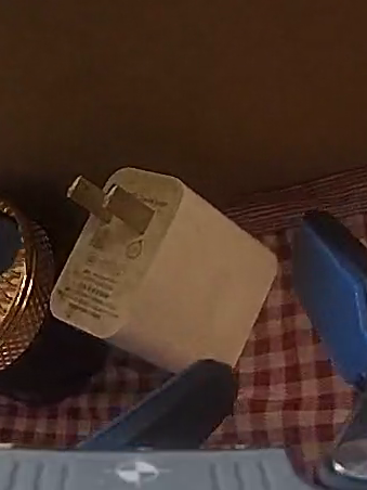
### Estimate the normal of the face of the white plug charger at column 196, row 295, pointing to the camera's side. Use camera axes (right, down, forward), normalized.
[0.69, 0.23, -0.69]

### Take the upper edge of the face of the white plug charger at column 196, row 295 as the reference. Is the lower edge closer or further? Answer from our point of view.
further

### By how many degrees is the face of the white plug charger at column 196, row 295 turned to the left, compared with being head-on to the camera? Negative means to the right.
-47

